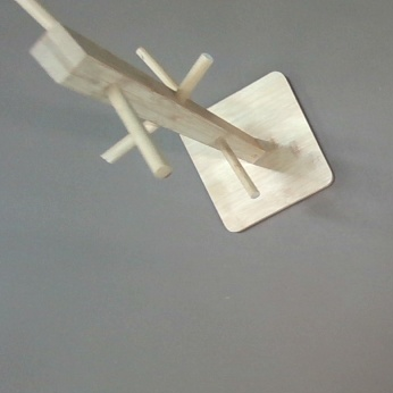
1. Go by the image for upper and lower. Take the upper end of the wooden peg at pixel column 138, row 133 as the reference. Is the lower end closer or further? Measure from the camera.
Closer.
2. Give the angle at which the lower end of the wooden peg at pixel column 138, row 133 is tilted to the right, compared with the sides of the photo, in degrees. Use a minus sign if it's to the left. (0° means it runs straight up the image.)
32
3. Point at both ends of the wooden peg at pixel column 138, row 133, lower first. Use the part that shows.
column 165, row 177 and column 109, row 86
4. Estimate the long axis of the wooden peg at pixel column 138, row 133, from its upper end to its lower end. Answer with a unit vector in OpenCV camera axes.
(0.40, 0.68, -0.62)
